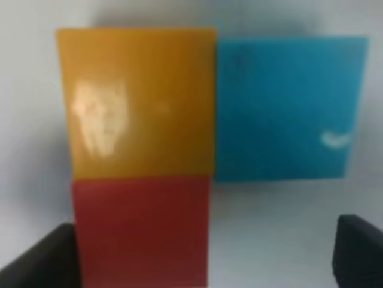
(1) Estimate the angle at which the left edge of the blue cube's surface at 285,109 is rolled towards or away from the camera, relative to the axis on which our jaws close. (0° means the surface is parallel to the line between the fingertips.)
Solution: towards the camera by 3°
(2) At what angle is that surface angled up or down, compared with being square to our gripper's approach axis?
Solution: up by 7°
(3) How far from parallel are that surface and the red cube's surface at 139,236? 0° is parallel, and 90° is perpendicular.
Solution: 2°
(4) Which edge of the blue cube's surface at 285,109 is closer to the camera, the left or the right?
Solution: the left edge
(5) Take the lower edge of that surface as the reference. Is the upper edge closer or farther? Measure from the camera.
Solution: closer
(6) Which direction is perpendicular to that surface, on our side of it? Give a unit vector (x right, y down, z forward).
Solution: [0.09, 0.27, -0.96]
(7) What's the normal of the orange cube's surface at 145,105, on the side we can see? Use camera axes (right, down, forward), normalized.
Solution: [0.09, 0.27, -0.96]
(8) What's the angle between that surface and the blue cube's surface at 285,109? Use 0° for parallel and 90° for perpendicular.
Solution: 0°
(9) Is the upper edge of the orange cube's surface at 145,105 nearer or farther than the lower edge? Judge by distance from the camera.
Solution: nearer
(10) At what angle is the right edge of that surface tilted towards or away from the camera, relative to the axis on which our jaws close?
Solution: away from the camera by 3°
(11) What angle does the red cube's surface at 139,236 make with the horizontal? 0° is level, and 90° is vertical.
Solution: 2°
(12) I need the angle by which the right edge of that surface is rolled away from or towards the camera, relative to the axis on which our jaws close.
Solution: away from the camera by 3°
